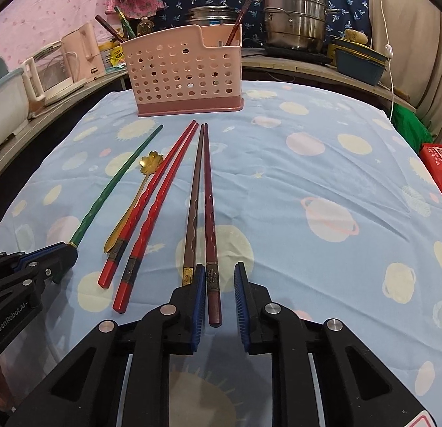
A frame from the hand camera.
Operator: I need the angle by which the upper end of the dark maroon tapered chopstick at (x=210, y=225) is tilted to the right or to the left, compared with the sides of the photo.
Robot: 3 degrees left.
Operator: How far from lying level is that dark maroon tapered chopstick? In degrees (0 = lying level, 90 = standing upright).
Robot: 0 degrees.
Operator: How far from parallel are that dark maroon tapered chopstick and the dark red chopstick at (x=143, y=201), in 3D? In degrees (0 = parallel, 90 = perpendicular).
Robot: 15 degrees.
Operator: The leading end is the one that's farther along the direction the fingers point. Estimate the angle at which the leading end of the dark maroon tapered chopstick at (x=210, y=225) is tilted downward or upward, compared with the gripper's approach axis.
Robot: 37 degrees up.
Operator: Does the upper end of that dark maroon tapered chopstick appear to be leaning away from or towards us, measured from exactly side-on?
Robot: Away.
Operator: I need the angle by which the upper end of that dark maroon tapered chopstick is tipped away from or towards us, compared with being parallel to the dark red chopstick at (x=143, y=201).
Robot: 3 degrees away.
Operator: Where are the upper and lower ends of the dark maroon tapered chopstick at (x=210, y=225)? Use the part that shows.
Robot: (x=206, y=123) and (x=215, y=327)
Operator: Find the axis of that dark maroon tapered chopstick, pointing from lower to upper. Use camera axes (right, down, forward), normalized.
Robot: (-0.07, -0.76, 0.64)
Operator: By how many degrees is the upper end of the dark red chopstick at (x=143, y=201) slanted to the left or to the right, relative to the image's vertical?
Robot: 29 degrees right.
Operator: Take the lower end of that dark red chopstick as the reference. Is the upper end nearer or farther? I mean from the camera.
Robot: Farther.
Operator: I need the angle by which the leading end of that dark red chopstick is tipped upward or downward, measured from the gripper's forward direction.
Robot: 38 degrees up.
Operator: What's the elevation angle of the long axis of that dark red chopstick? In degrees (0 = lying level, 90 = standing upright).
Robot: 0 degrees.
